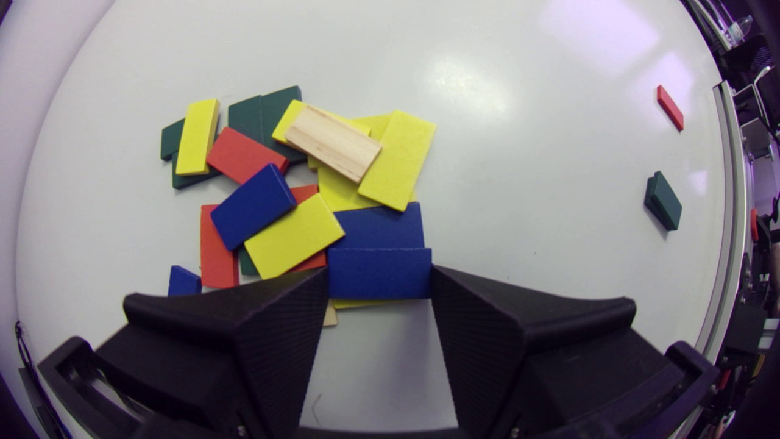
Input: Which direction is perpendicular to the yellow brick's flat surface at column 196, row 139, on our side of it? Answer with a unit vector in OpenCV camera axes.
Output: (0.04, -0.06, -1.00)
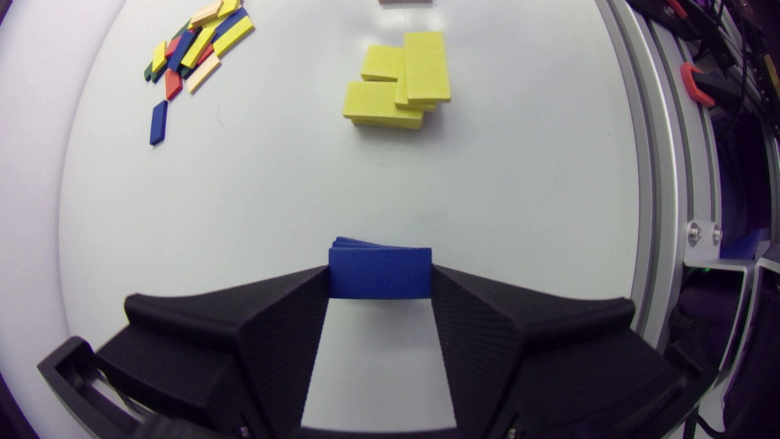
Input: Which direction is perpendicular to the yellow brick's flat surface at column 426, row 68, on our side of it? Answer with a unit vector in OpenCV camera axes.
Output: (-0.16, -0.02, -0.99)
